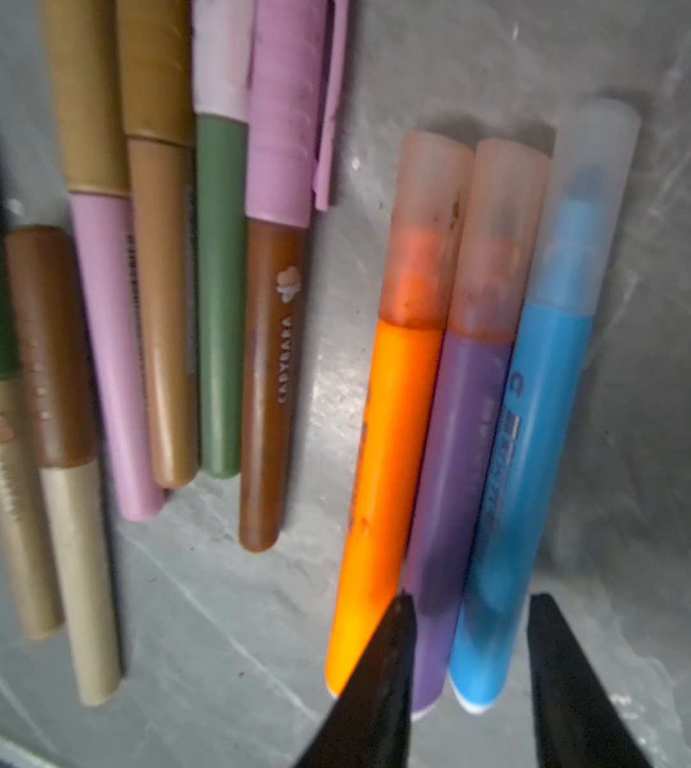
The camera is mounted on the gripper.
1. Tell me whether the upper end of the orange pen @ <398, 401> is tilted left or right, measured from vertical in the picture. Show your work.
Ends: upper <443, 136>; lower <350, 695>
Result: Right
